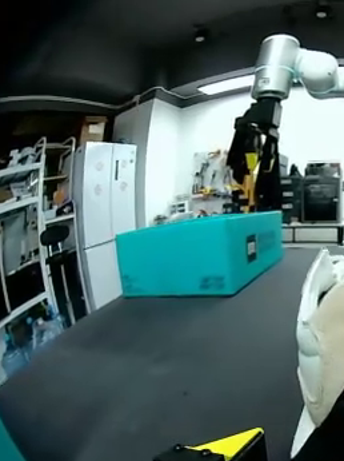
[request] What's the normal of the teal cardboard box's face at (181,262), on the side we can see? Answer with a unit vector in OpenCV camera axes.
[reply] x=-0.60, y=0.11, z=-0.79
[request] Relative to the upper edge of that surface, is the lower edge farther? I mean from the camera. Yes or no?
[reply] yes
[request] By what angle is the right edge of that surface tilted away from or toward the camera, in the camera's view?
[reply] toward by 35°
